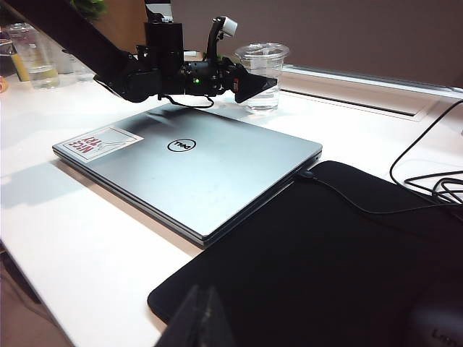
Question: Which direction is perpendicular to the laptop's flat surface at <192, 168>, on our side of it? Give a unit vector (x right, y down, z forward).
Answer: (-0.06, -0.85, -0.53)

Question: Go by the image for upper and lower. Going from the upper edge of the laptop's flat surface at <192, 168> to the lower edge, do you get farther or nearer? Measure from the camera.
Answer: nearer

